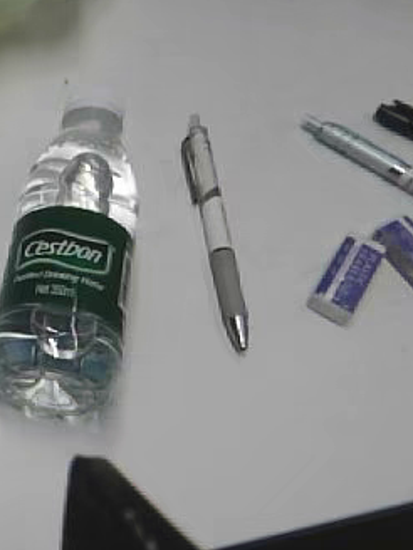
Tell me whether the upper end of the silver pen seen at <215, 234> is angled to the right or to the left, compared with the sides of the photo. left
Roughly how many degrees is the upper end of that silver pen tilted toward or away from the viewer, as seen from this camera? 34 degrees away
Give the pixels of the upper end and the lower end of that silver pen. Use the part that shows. <187, 116> and <244, 352>
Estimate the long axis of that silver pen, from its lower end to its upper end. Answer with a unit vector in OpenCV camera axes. (-0.18, -0.84, 0.51)
